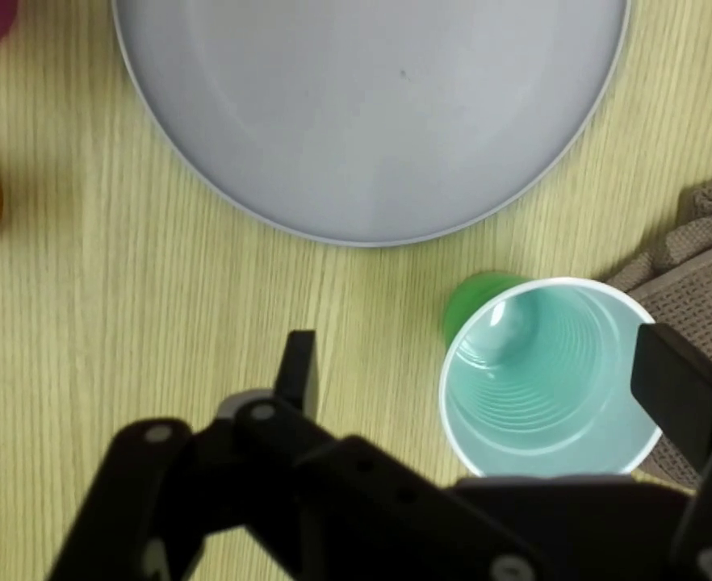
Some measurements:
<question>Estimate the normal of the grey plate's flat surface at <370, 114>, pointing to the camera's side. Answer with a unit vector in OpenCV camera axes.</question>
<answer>(-0.01, 0.16, -0.99)</answer>
